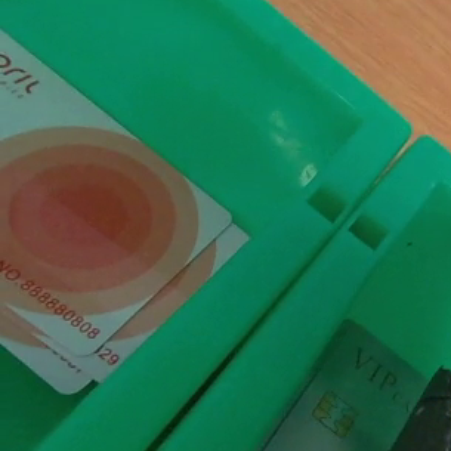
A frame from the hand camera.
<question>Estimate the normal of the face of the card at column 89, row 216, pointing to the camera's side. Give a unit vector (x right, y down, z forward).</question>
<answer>[0.25, -0.45, -0.86]</answer>
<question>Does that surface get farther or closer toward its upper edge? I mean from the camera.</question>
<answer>farther</answer>
